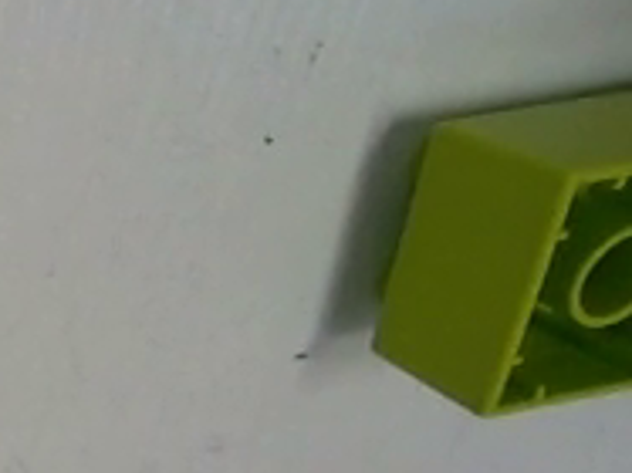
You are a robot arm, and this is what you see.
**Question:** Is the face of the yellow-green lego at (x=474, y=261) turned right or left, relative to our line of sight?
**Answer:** left

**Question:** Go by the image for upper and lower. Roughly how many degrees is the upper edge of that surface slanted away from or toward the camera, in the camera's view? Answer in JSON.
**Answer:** {"direction": "toward", "degrees": 7}

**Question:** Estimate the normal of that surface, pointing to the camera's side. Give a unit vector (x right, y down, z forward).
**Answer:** (-0.75, 0.08, -0.65)

